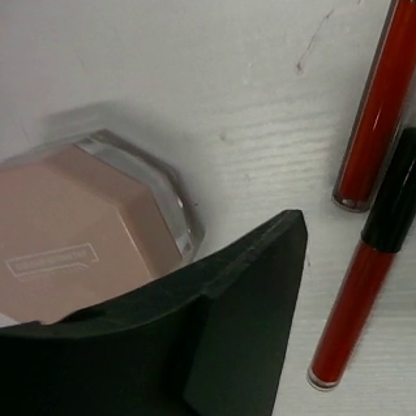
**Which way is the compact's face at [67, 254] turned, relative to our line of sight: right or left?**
Left.

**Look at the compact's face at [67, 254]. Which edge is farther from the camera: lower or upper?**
The lower edge.

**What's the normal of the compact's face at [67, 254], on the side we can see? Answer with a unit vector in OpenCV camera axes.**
(-0.44, 0.45, -0.78)

